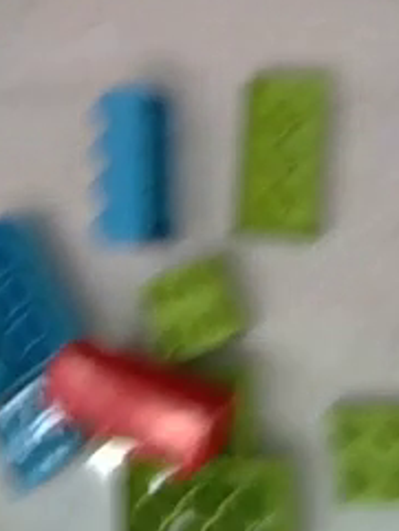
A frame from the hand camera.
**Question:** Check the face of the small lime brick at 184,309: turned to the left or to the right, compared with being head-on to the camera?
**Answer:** Left.

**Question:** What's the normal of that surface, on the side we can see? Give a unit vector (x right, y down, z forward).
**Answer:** x=-0.39, y=-0.03, z=-0.92

